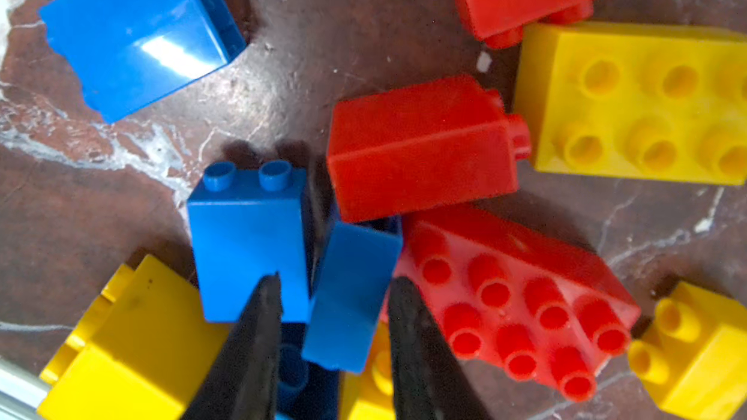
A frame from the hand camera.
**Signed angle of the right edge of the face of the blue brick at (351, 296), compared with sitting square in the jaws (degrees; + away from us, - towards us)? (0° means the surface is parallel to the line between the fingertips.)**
-12

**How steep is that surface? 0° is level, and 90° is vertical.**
10 degrees.

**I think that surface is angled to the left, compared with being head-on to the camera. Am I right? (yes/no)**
Yes.

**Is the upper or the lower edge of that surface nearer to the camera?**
Upper.

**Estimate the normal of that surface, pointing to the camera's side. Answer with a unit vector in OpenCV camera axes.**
x=-0.10, y=0.47, z=-0.88

